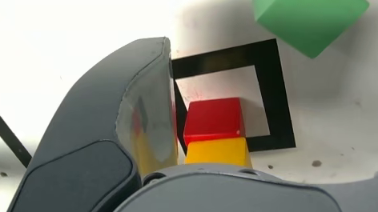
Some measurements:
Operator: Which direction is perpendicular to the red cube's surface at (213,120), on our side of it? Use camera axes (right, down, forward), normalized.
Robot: [-0.21, -0.78, -0.60]
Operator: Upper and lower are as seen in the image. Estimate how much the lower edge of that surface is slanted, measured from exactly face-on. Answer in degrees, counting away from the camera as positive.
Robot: -49
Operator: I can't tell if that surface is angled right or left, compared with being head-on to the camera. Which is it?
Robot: left
